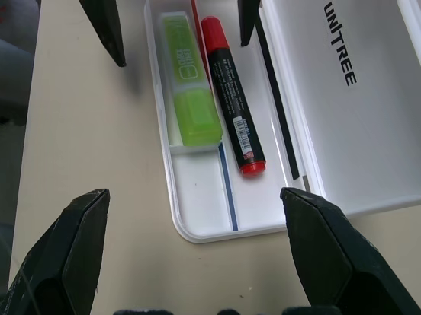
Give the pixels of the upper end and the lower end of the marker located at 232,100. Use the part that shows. 207,17 and 255,176
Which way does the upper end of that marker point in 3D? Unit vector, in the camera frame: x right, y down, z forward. (-0.25, -0.93, 0.28)
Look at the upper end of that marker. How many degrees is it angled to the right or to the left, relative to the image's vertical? 17 degrees left
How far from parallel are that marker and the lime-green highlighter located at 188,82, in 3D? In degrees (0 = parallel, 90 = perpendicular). 9 degrees
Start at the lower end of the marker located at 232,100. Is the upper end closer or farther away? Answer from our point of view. Farther away
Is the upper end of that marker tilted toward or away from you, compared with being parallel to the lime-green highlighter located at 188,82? Toward
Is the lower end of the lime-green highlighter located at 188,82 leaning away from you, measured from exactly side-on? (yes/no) No
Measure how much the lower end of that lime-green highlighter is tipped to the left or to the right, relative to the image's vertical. 13 degrees right
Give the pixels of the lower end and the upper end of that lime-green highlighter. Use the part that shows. 203,146 and 172,10
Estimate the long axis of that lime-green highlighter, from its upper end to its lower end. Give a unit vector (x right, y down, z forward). (0.21, 0.88, -0.42)
